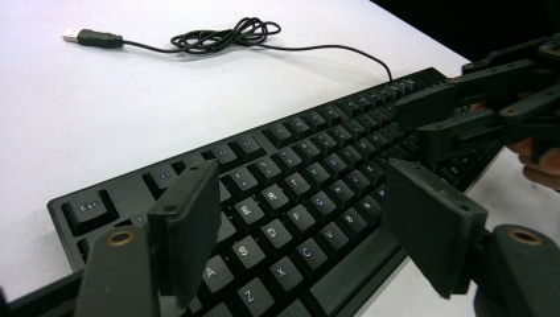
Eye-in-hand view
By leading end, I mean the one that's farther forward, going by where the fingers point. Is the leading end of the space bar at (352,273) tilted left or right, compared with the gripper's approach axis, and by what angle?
right by 49°
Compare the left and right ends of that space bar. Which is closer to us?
the left end
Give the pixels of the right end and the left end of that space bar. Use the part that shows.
(392,236) and (310,310)
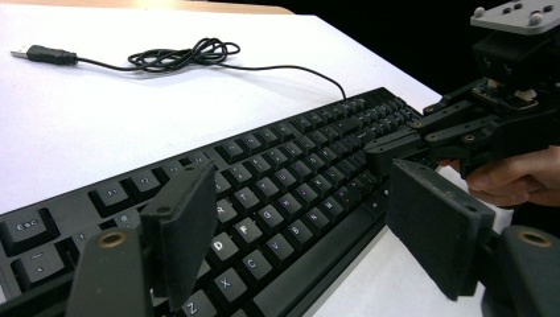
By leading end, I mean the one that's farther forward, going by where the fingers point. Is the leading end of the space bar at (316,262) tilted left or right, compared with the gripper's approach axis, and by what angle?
right by 43°
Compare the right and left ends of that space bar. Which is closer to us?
the left end
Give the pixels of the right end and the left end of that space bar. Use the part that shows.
(369,212) and (259,315)
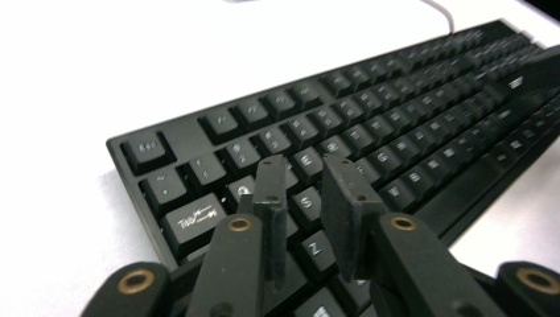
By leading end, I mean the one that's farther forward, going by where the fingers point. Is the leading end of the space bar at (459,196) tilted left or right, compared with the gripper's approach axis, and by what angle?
right by 54°
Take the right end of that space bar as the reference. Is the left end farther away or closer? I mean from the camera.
closer
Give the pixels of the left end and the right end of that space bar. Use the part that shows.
(426,225) and (494,165)
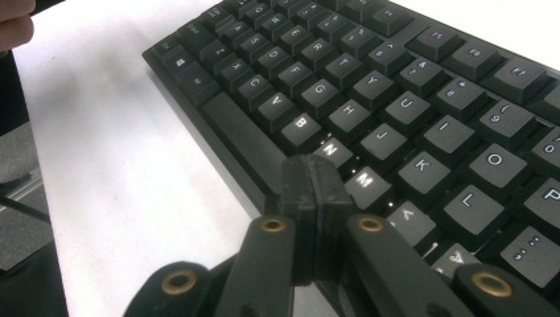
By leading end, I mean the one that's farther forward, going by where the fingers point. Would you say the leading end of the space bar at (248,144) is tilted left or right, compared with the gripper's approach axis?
left
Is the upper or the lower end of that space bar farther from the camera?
the upper end
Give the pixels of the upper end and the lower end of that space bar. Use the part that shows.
(210,99) and (284,187)
